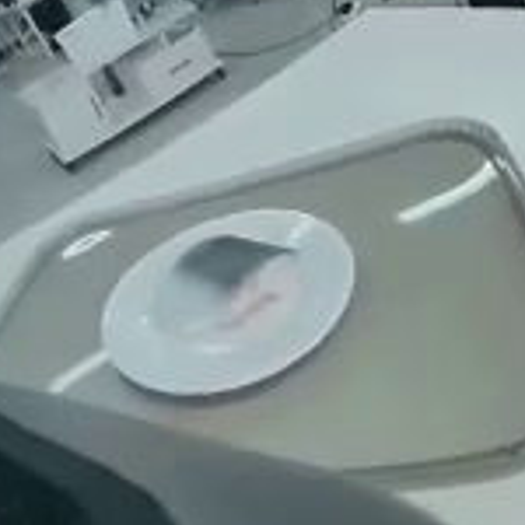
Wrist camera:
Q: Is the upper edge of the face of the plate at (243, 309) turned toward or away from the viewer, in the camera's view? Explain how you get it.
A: Normal (right, down, forward): x=-0.26, y=-0.67, z=-0.69
Result: away
